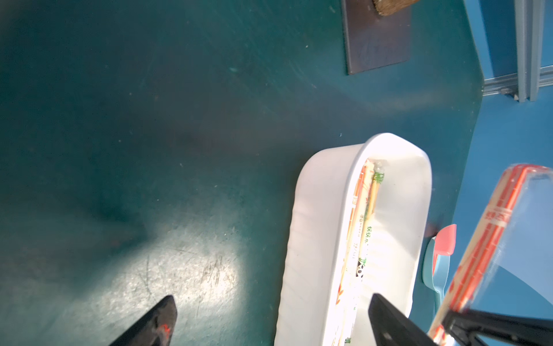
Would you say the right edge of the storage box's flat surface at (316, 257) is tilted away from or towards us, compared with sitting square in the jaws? Towards
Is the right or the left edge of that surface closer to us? Right
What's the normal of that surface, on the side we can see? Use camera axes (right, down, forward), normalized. x=-0.89, y=-0.12, z=-0.45
